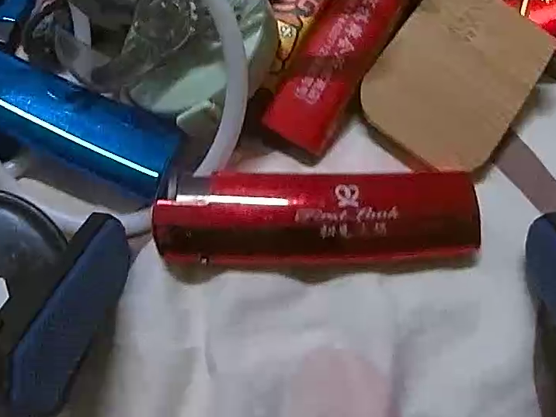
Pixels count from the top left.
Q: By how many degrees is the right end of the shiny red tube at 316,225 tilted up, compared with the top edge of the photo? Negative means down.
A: 1
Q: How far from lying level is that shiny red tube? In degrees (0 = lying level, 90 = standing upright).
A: 2 degrees
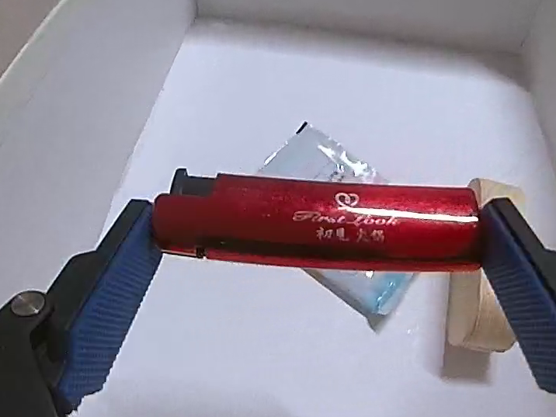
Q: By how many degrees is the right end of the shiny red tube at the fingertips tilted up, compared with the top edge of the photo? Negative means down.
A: -4
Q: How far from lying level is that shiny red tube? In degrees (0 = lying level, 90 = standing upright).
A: 2 degrees
